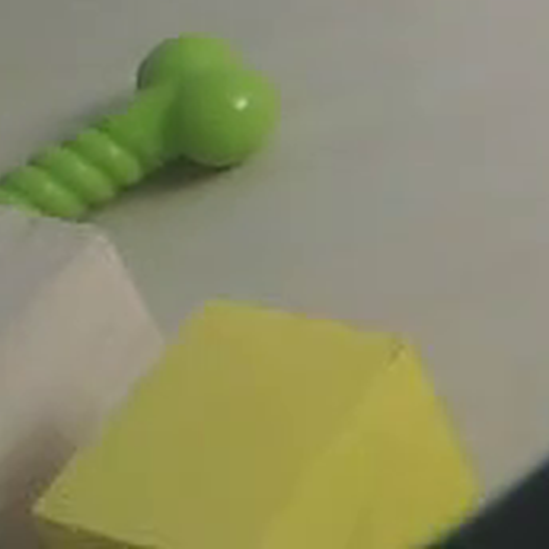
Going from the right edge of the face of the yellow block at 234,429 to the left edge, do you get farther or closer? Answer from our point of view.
Farther

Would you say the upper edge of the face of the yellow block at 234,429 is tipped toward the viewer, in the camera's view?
No

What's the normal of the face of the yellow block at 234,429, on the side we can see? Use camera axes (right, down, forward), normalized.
x=-0.34, y=-0.70, z=-0.64

